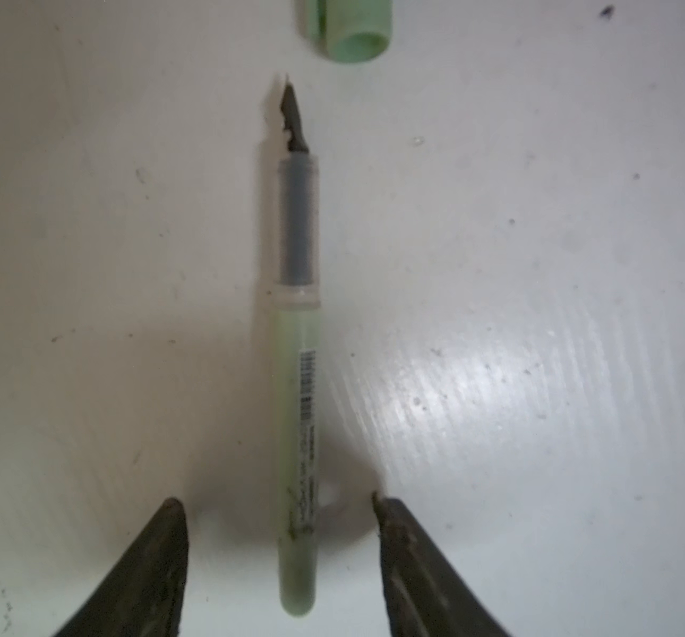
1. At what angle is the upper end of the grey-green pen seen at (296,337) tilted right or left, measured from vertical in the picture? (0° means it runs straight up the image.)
0 degrees.
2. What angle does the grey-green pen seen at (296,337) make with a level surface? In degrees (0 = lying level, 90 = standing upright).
3 degrees.
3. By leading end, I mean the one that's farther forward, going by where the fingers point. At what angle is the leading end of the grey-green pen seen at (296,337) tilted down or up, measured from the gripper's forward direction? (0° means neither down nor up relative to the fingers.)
Up by 72 degrees.
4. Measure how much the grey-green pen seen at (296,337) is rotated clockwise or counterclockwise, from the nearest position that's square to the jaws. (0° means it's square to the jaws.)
0 degrees.
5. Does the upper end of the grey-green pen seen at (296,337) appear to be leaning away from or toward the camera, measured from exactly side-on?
Toward.
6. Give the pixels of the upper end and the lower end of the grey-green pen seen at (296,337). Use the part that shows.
(296,79) and (296,616)
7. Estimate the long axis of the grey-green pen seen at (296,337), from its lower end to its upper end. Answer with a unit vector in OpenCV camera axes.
(0.02, -0.99, -0.15)
